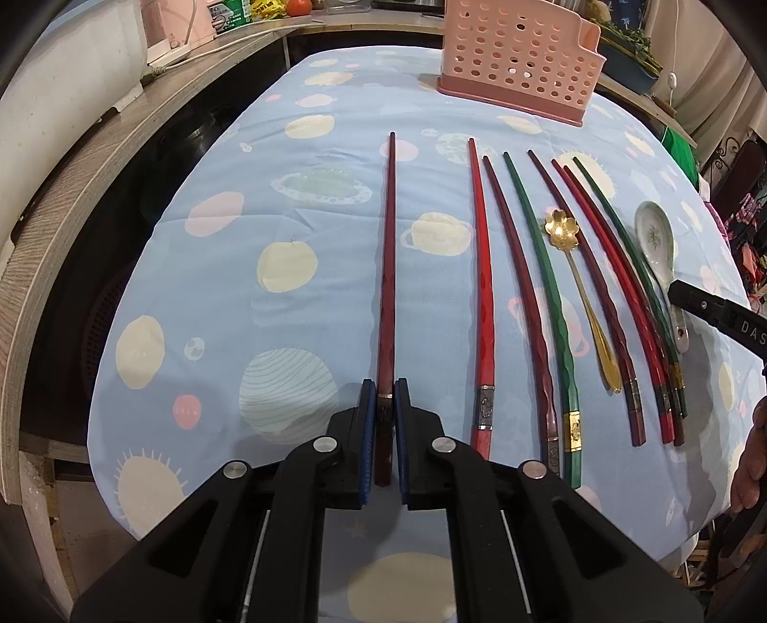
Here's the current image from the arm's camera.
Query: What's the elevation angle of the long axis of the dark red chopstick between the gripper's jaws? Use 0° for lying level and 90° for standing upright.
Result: 2°
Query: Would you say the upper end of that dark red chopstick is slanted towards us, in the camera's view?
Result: nope
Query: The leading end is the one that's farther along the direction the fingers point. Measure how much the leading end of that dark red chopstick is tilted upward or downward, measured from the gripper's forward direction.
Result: 47° up
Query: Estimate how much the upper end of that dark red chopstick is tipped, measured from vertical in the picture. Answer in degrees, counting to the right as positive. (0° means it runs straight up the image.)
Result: 2
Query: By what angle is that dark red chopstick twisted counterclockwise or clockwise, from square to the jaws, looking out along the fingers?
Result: 2° CW
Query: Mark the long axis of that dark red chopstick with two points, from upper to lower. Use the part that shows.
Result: (392, 132) and (382, 486)
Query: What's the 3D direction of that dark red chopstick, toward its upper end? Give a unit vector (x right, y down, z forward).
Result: x=0.03, y=-0.89, z=0.46
